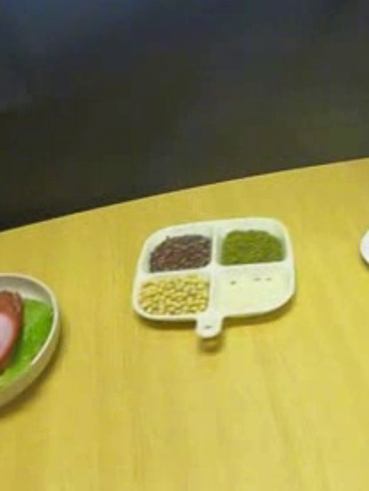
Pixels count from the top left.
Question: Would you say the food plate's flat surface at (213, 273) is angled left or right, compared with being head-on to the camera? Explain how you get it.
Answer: Normal (right, down, forward): (-0.17, -0.80, -0.57)
Result: left

